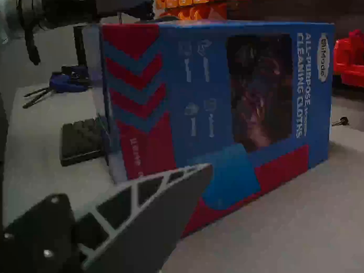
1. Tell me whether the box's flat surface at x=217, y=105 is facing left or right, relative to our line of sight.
right
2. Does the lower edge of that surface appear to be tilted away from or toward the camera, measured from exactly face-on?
away from the camera
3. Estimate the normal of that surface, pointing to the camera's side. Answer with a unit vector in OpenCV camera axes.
x=0.36, y=0.32, z=-0.88
